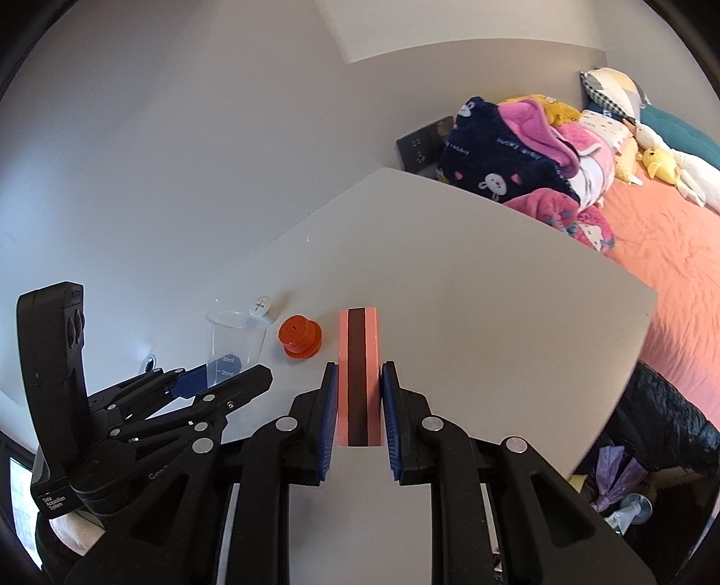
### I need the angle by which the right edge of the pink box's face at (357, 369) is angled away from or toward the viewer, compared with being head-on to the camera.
toward by 12 deg

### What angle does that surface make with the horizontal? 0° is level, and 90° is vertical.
11 deg

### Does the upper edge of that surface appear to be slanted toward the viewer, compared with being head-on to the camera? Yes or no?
no

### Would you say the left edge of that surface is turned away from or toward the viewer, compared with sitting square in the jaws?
away

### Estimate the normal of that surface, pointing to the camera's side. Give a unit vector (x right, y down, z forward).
[-0.18, -0.56, -0.81]

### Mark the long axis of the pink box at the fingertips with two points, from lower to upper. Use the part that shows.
(360, 447) and (358, 307)

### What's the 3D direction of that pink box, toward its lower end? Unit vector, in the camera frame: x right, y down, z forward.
[0.01, 0.82, -0.57]

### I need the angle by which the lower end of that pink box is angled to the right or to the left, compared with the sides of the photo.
right by 1 deg

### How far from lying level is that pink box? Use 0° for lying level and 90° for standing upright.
6 deg

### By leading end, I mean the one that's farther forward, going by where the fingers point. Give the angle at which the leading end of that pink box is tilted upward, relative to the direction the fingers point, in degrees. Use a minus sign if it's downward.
43

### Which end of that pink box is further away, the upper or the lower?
upper

